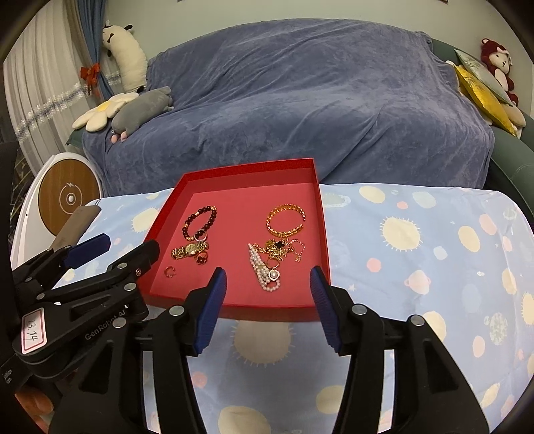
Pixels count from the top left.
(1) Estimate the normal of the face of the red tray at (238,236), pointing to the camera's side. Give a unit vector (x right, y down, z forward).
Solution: (-0.17, -0.69, -0.70)
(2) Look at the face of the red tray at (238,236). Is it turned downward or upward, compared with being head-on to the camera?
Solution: Up
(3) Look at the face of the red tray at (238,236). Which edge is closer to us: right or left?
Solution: Right
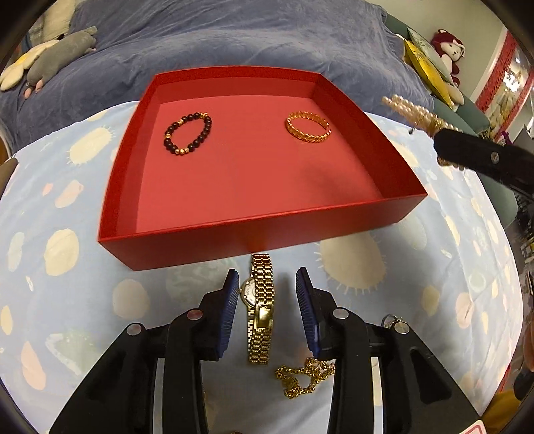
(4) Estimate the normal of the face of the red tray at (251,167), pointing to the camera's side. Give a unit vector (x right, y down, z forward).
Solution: (0.16, -0.51, -0.85)
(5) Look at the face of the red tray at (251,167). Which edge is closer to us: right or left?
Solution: Left
